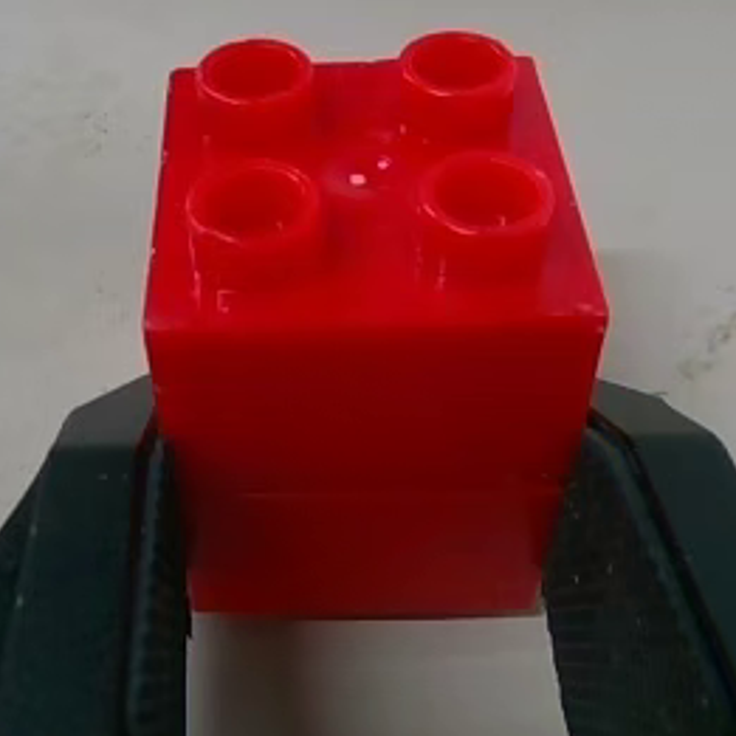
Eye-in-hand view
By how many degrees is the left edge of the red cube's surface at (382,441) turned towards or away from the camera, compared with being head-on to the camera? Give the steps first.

Normal (right, down, forward): [0.04, 0.68, -0.73]
Result: 4° towards the camera.

